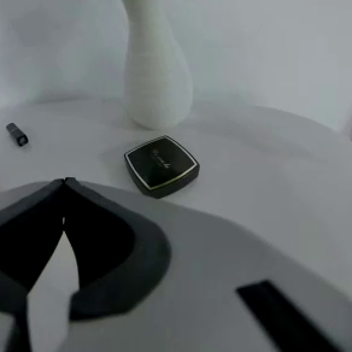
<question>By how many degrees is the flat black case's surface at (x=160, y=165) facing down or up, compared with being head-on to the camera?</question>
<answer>40° up.</answer>
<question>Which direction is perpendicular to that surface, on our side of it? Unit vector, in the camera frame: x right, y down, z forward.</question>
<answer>(0.03, -0.60, -0.80)</answer>
